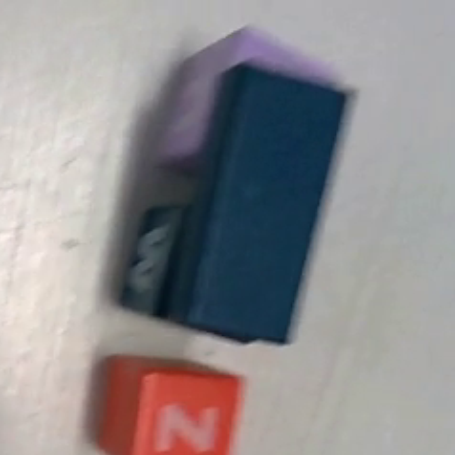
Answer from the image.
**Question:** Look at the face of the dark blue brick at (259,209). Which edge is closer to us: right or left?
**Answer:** the left edge

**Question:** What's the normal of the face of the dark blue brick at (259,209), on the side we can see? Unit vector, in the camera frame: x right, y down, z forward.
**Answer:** [0.42, -0.04, -0.91]

